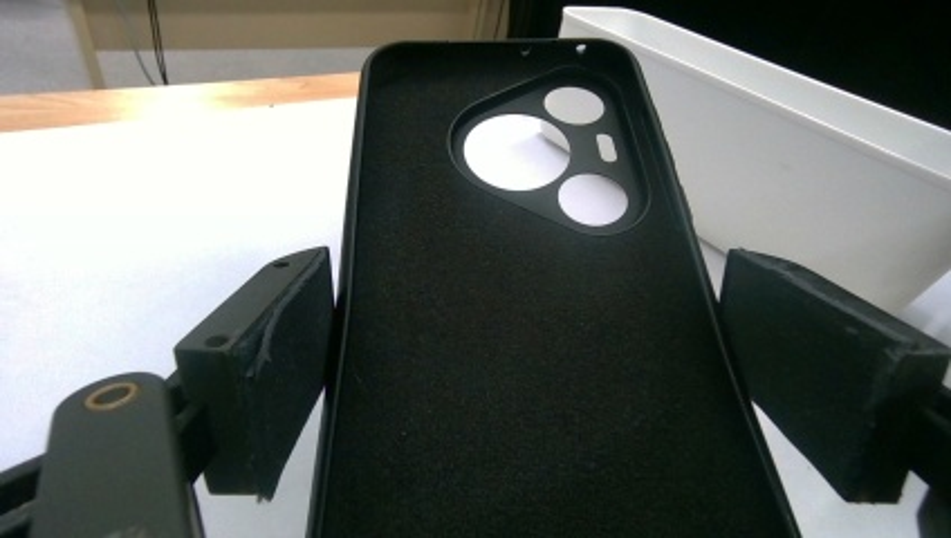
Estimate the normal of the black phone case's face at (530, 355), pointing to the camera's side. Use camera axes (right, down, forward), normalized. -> [0.00, -0.46, -0.89]
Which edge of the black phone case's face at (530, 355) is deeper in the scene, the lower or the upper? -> upper
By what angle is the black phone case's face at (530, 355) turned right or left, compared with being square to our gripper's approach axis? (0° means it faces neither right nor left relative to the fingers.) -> 0 deg
